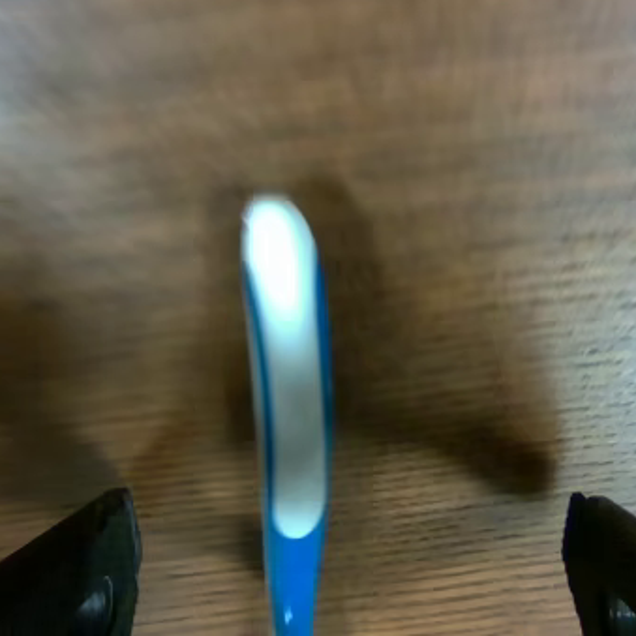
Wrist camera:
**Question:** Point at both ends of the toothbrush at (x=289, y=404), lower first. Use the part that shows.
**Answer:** (x=298, y=634) and (x=282, y=197)

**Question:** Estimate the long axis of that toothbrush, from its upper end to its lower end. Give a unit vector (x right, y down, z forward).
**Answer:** x=0.01, y=0.90, z=0.43

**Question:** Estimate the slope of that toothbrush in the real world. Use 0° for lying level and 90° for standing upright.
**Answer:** 3 degrees

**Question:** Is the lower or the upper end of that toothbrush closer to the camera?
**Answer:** upper

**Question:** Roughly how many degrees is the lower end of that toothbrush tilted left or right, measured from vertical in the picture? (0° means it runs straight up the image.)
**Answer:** 2 degrees right

